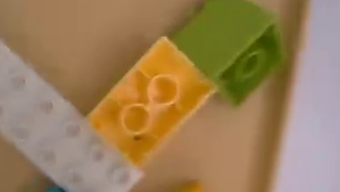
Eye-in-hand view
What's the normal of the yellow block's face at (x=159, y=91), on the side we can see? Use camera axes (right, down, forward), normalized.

x=-0.02, y=0.07, z=-1.00

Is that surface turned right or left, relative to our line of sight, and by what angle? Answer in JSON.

{"direction": "left", "degrees": 2}

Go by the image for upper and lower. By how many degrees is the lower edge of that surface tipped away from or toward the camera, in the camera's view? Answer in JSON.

{"direction": "away", "degrees": 4}

